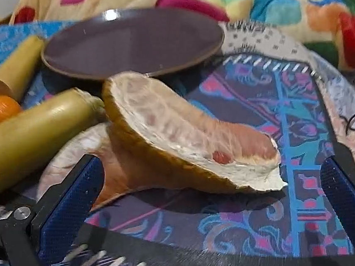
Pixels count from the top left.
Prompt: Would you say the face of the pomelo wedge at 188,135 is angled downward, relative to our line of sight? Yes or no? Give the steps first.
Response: Normal (right, down, forward): (0.27, -0.61, -0.75)
Result: no

